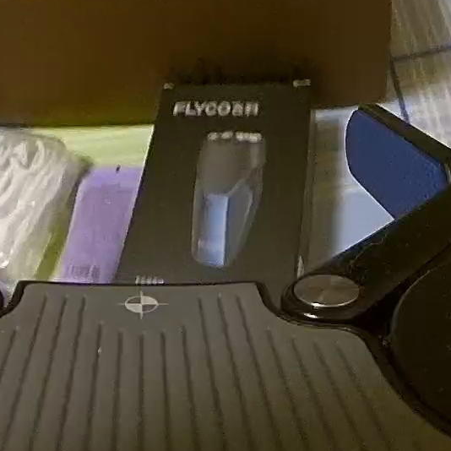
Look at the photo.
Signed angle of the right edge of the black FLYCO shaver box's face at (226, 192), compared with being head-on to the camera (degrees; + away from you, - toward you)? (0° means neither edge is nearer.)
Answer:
-10
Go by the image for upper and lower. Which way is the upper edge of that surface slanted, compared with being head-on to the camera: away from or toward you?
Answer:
Away.
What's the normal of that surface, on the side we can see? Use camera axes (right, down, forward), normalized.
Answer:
x=-0.16, y=-0.39, z=-0.90
